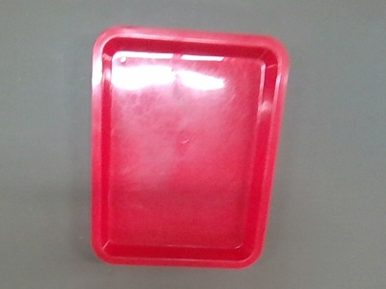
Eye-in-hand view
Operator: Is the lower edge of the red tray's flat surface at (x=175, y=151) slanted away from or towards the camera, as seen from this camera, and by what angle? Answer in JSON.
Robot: {"direction": "away", "degrees": 5}
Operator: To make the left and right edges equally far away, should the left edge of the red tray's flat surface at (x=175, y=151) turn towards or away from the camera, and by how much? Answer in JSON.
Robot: {"turn": "away", "degrees": 4}
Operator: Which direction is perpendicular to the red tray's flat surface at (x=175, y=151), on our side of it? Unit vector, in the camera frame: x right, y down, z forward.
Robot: (0.12, 0.07, -0.99)
